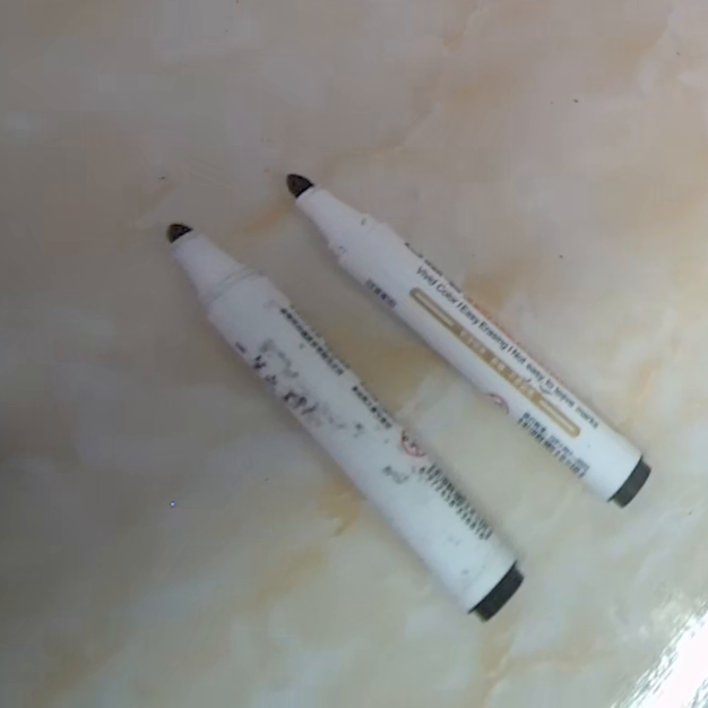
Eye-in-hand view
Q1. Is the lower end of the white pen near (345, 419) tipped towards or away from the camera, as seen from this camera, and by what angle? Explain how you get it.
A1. Ends: lower (506, 601); upper (173, 224)
Axis, upper to lower (right, down, forward): (0.63, 0.77, -0.11)
Result: towards the camera by 4°

